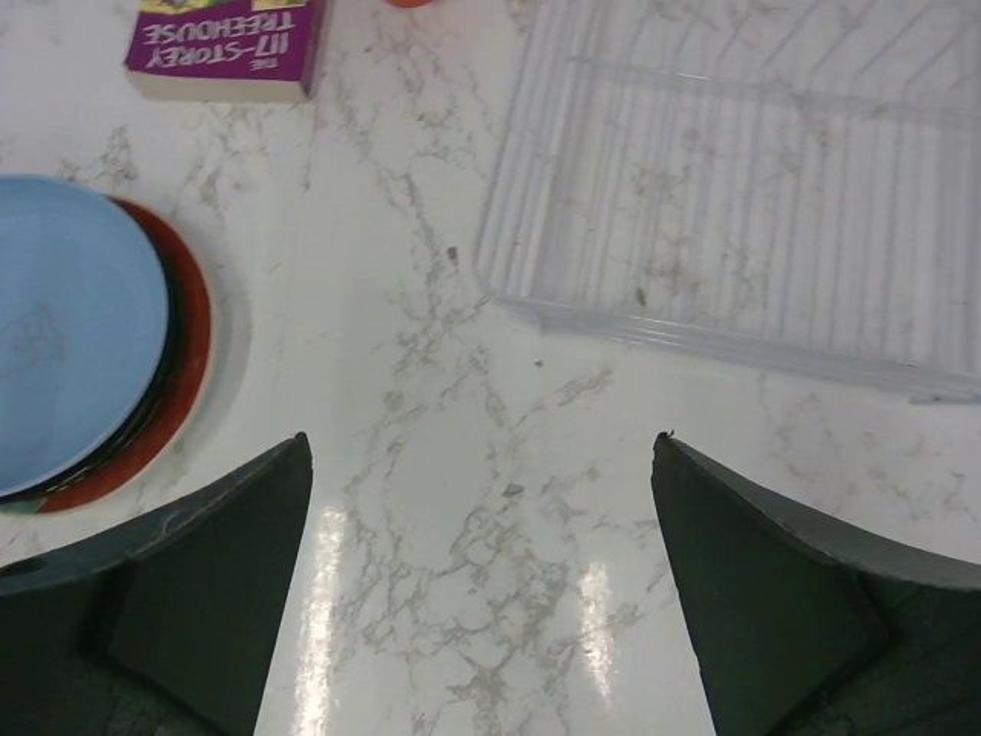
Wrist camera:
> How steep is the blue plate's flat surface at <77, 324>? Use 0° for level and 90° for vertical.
3°
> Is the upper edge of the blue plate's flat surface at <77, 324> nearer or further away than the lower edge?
Further away
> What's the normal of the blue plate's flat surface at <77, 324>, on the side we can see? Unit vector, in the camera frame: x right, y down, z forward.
(-0.07, -0.18, -0.98)
